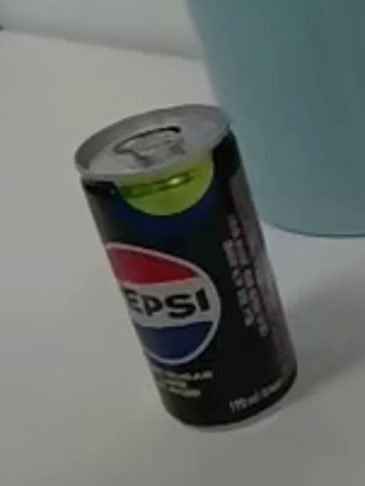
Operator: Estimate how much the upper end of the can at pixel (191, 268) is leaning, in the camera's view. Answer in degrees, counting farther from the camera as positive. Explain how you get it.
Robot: Ends: upper (145, 113); lower (237, 422)
Axis, lower to upper (right, down, forward): x=-0.26, y=-0.87, z=-0.43
Result: -28
